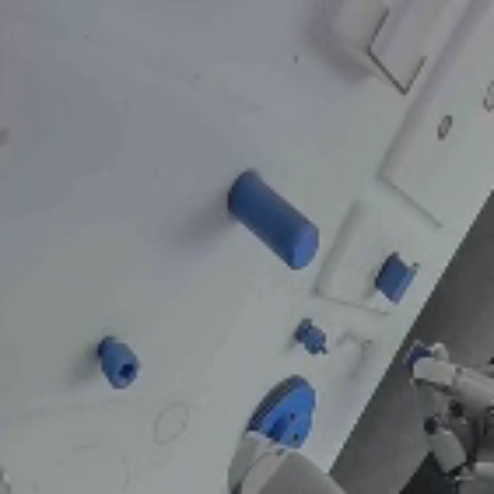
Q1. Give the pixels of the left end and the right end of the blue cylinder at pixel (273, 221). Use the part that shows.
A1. (233, 187) and (313, 256)

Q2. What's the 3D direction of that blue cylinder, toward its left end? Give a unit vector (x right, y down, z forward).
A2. x=-0.64, y=-0.49, z=0.60

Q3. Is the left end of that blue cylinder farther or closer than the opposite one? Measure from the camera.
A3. Farther.

